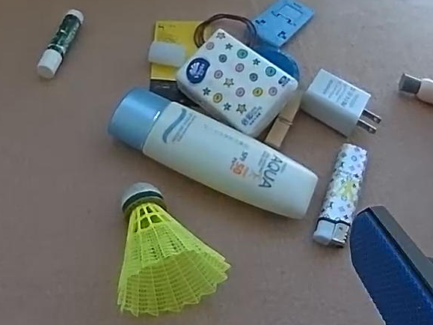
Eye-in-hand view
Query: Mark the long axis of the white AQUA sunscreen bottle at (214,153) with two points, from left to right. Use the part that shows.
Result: (118,104) and (312,200)
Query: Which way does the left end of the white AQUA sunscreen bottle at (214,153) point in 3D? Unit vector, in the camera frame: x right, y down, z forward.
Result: (-0.89, -0.45, 0.06)
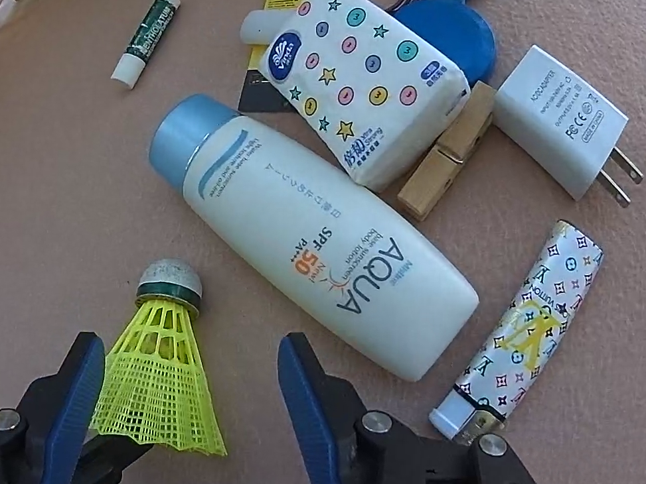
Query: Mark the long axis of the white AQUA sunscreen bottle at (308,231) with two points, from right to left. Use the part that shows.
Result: (445,349) and (162,120)
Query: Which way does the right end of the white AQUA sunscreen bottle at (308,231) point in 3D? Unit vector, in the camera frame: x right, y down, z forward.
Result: (0.75, 0.60, -0.29)
